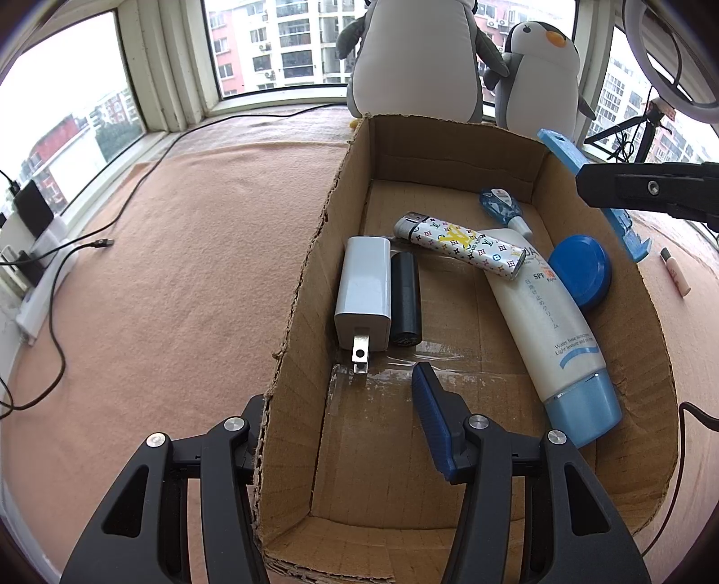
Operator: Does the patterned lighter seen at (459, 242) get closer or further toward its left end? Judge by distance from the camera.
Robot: Further
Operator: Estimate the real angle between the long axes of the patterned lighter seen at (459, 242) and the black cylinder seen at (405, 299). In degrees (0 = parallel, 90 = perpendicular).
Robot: 55°
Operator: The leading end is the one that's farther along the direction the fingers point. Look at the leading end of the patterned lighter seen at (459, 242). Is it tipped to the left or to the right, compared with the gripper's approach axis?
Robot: Left
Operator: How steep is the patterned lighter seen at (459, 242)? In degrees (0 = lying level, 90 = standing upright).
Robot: 13°
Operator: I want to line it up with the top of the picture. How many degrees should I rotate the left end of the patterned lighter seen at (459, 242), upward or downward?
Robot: Turn it 19° down
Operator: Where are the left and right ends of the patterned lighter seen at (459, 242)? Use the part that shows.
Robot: (395, 222) and (522, 266)
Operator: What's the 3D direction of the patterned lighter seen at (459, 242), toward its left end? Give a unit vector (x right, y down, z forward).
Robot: (-0.74, -0.37, 0.56)
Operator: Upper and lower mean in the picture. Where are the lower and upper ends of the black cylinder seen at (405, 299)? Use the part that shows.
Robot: (406, 347) and (403, 251)
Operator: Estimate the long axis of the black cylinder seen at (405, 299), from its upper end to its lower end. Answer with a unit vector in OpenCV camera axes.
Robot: (-0.07, 0.81, -0.58)
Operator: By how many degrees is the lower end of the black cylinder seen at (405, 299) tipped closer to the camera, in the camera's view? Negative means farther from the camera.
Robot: 35
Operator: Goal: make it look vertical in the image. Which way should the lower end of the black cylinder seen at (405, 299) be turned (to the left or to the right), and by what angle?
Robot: Turn it 1° left
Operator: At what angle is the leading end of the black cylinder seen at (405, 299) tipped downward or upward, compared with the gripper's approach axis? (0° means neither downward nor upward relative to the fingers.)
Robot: 41° up
